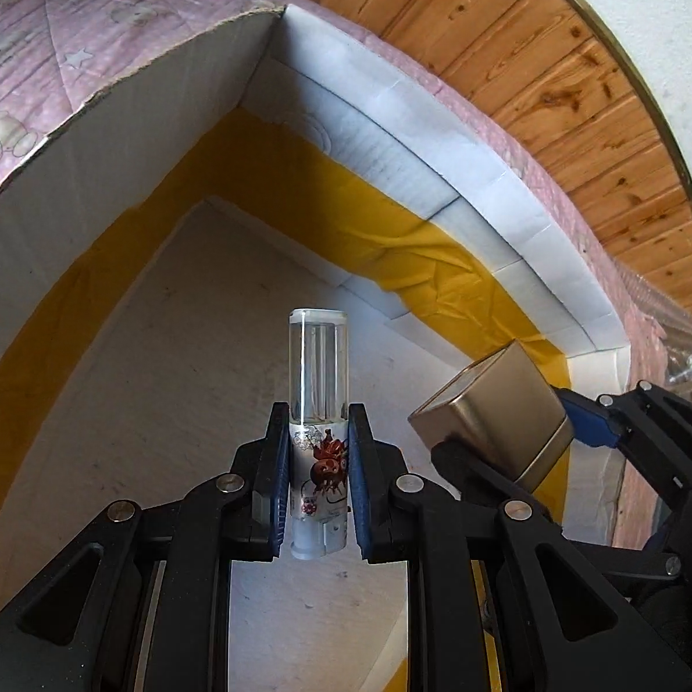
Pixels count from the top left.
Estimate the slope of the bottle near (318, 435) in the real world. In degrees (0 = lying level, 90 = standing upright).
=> 11°.
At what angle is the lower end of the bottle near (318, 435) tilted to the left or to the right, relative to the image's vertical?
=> To the left by 1°.
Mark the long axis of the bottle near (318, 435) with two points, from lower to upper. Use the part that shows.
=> (317, 560) and (319, 308)
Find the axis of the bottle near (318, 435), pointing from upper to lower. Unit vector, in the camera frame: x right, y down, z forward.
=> [0.00, 1.00, -0.02]
